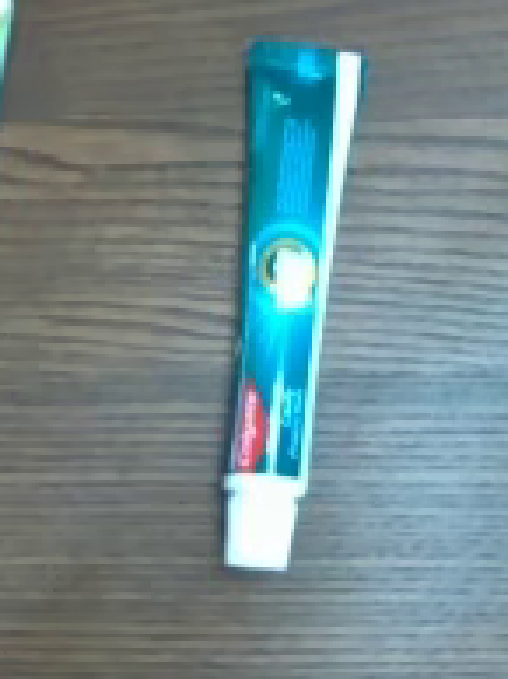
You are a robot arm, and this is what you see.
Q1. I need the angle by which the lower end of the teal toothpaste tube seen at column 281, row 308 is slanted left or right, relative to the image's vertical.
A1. left by 5 deg

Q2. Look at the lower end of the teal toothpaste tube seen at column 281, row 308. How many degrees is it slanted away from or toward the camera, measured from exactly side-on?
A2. toward the camera by 19 deg

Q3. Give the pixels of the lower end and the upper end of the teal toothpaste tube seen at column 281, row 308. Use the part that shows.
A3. column 256, row 569 and column 306, row 45

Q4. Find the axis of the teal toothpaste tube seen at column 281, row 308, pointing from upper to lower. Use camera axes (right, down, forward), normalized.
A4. (-0.10, 0.96, -0.28)

